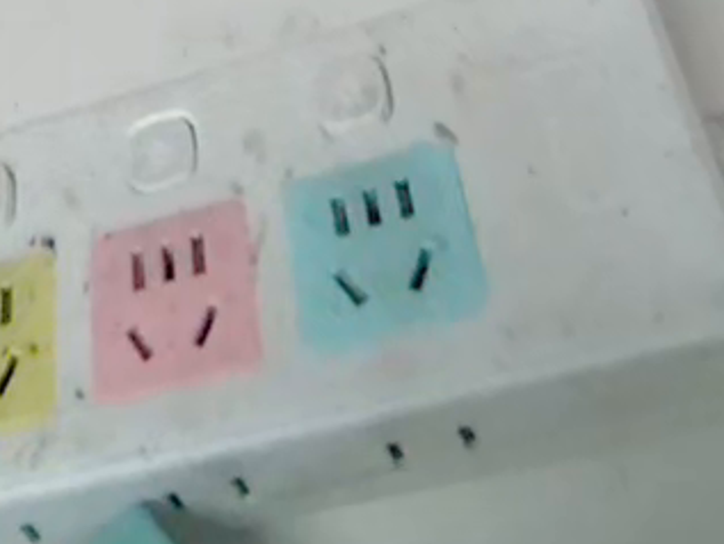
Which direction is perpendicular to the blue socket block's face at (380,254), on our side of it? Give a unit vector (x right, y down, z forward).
[-0.30, -0.50, -0.82]
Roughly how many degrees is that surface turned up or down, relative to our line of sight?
32 deg up
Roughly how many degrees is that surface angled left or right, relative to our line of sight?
19 deg left
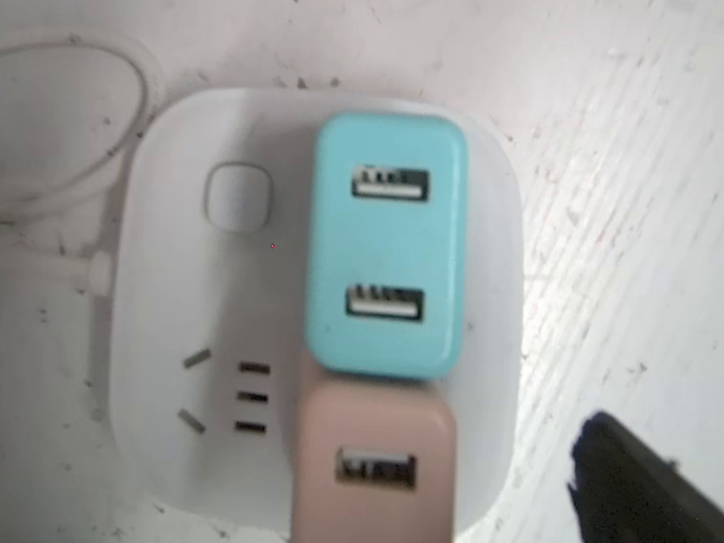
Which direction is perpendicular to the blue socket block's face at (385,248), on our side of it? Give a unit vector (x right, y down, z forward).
[0.04, 0.15, -0.99]
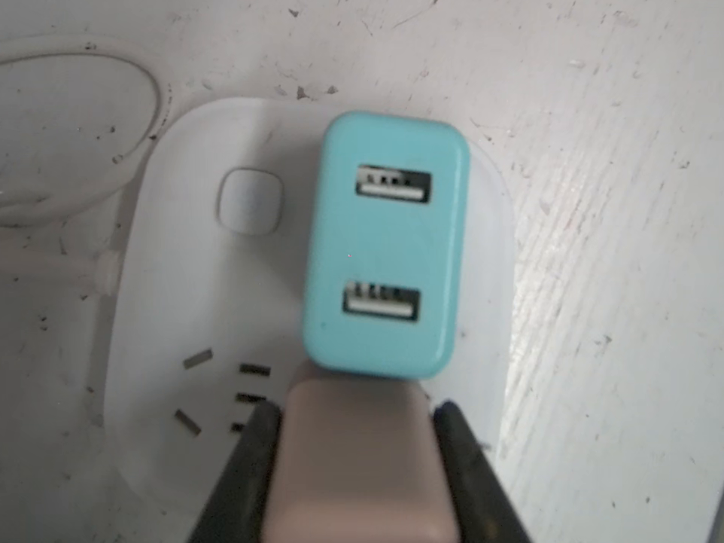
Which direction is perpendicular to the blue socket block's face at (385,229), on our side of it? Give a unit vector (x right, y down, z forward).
[0.03, 0.14, -0.99]
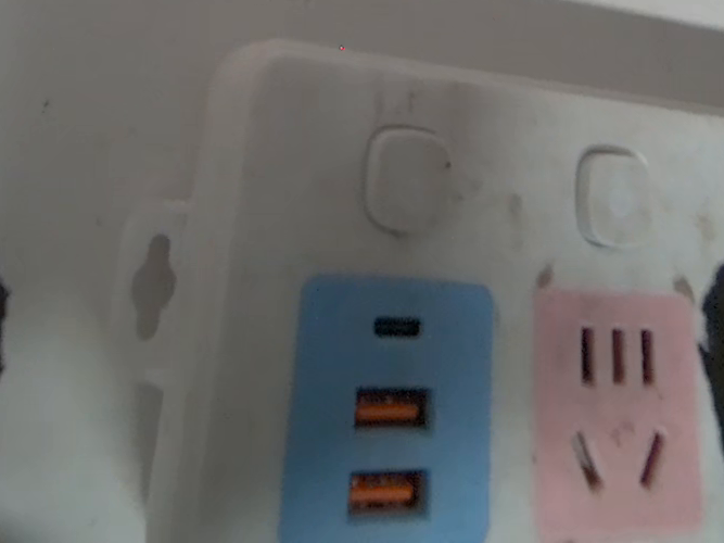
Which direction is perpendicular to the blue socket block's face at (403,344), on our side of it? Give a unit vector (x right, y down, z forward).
[0.36, 0.15, -0.92]
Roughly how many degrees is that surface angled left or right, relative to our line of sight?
24 deg right
